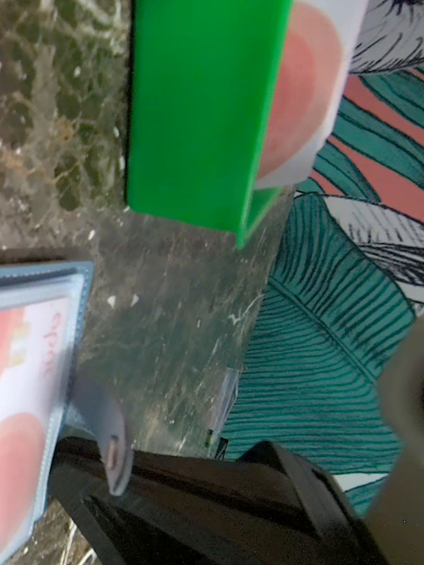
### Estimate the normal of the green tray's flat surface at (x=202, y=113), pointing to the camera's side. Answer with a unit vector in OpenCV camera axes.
x=-0.46, y=0.37, z=-0.81

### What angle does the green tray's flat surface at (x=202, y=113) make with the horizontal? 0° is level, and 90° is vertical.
77 degrees

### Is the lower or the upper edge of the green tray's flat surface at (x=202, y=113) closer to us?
The upper edge

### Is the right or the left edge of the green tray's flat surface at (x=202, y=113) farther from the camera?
The left edge

